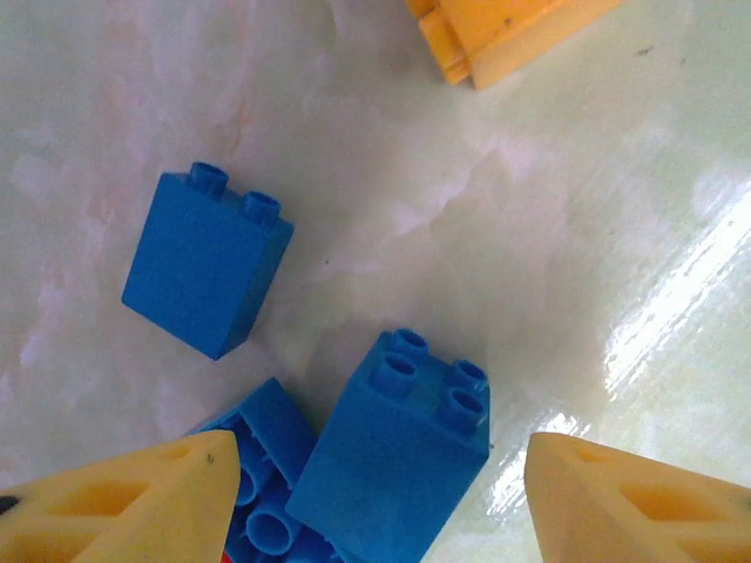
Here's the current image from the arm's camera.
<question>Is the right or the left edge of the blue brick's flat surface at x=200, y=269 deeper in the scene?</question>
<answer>the left edge</answer>
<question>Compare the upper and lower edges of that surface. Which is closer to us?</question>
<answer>the upper edge</answer>
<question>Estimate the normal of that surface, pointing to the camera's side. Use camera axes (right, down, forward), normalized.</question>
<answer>(-0.20, 0.22, -0.96)</answer>
